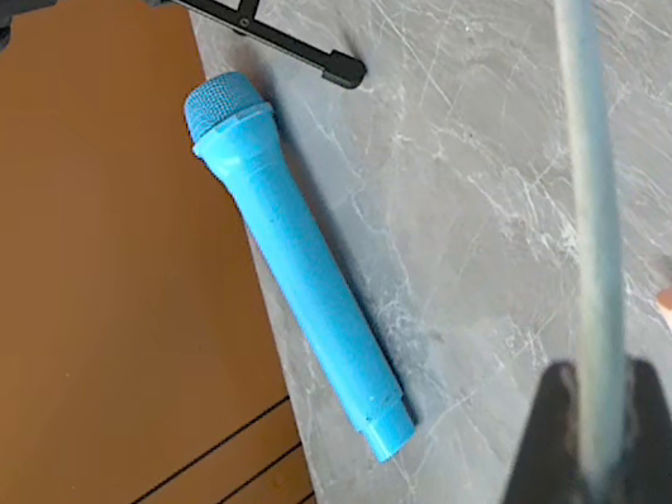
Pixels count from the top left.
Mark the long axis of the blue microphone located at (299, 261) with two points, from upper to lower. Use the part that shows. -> (208, 81) and (396, 452)
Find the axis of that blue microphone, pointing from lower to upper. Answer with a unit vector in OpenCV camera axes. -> x=-0.51, y=-0.86, z=0.05
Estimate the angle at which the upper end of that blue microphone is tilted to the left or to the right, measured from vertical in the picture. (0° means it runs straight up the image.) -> 27° left
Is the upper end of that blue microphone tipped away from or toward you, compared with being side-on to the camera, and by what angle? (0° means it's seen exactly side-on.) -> 3° away
